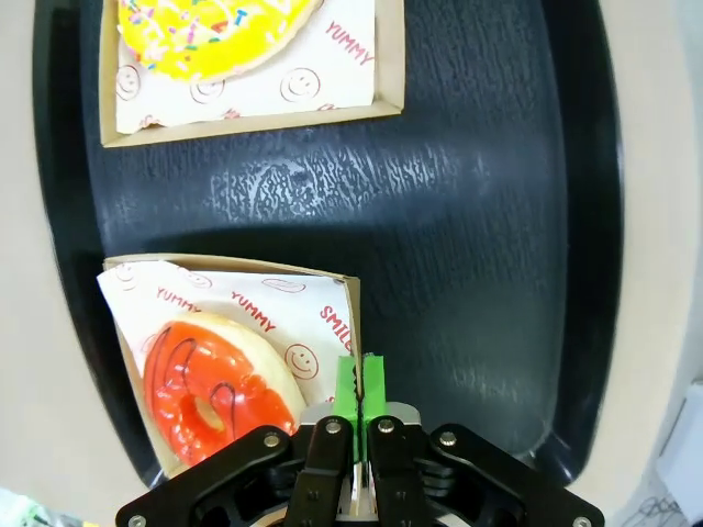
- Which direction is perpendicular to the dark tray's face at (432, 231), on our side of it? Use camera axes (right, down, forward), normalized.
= (-0.07, 0.26, -0.96)
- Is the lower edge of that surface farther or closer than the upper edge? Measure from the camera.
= Farther
